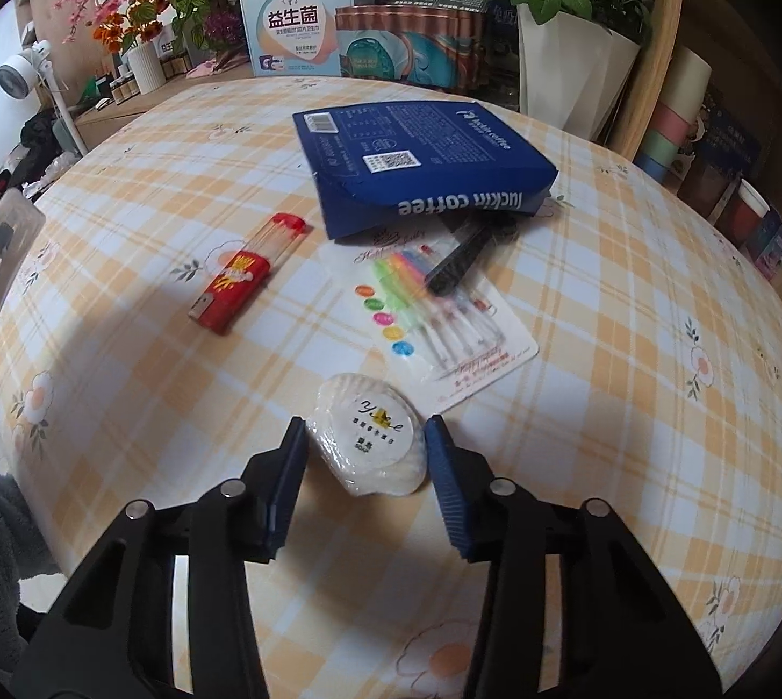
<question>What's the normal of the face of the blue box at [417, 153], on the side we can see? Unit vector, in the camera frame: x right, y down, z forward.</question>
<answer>(0.03, -0.45, -0.89)</answer>
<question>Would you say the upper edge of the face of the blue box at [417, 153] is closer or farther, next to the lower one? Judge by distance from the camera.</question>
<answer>farther</answer>
